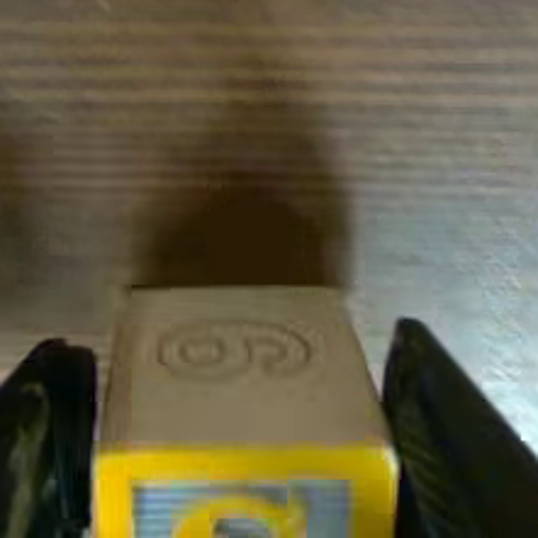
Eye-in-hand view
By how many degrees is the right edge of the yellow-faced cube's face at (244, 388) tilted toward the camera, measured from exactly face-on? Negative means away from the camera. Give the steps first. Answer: Normal (right, down, forward): [0.02, -0.88, -0.48]
Result: -1
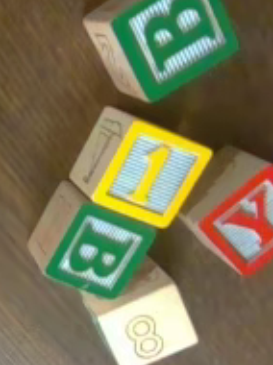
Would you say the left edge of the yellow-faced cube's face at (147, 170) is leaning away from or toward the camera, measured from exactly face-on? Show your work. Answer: Normal (right, down, forward): [0.33, 0.26, -0.91]
Result: Toward the camera.
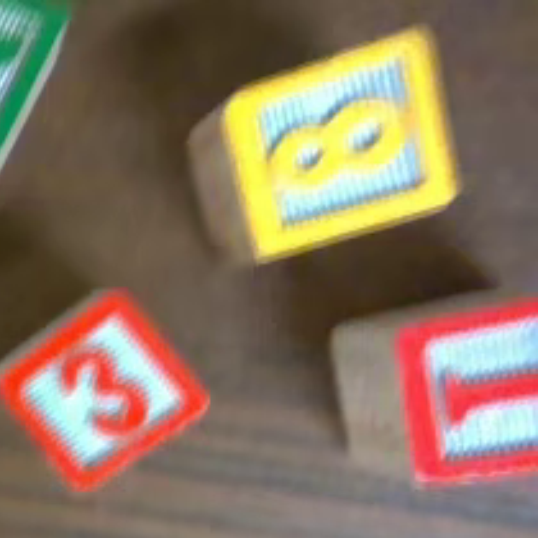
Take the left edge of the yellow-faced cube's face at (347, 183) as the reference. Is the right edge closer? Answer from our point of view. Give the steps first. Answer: Normal (right, down, forward): [0.25, 0.01, -0.97]
Result: No.
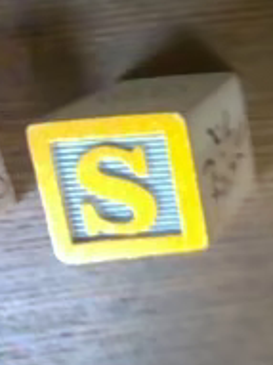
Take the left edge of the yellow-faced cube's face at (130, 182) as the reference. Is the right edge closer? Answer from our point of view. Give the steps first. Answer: Normal (right, down, forward): [-0.42, 0.38, -0.82]
Result: Yes.
